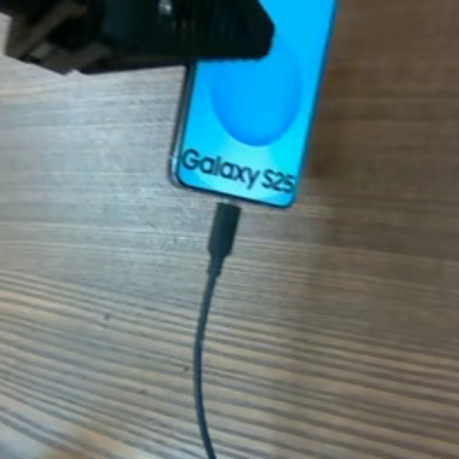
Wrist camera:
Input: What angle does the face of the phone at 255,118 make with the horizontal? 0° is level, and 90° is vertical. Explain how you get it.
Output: Normal (right, down, forward): (0.42, 0.10, -0.90)
Up: (-0.35, -0.09, -0.93)
Result: 47 degrees.
